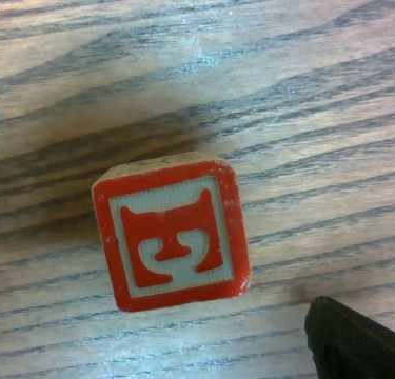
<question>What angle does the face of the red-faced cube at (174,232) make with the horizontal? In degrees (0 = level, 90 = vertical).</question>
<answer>1°</answer>
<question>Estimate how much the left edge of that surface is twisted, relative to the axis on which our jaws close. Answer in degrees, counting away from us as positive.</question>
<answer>1</answer>
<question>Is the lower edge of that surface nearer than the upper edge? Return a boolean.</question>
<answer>False</answer>
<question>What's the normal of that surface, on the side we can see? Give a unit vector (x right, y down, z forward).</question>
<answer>[0.13, 0.16, -0.98]</answer>
